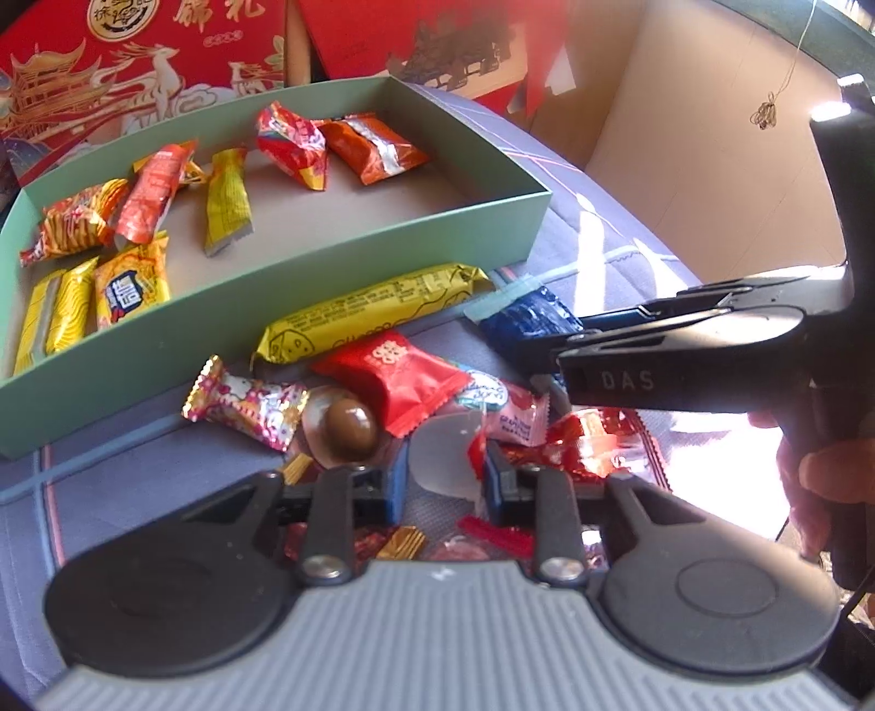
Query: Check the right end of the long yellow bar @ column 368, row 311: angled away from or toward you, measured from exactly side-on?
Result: Away
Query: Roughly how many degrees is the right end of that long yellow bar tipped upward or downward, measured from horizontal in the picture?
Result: Up by 20°
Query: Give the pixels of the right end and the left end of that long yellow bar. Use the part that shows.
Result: column 486, row 270 and column 251, row 355
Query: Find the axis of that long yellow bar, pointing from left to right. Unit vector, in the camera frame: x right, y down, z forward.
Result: (0.85, -0.36, 0.38)
